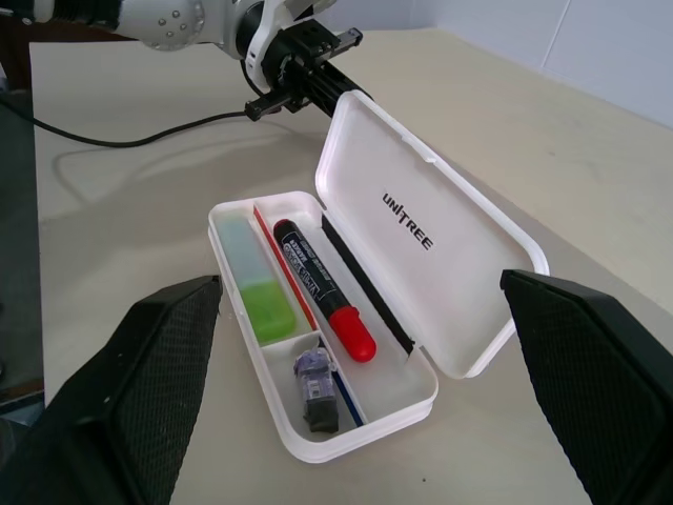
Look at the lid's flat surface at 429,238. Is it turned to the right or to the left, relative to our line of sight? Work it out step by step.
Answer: Normal (right, down, forward): x=-0.87, y=0.06, z=-0.48
Result: left
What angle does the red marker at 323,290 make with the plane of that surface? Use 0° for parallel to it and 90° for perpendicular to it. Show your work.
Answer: Ends: lower 370,359; upper 277,222
Axis, upper to lower (right, down, forward): x=0.48, y=0.63, z=-0.61
Other normal: x=-0.87, y=0.06, z=-0.48
Result: 5°
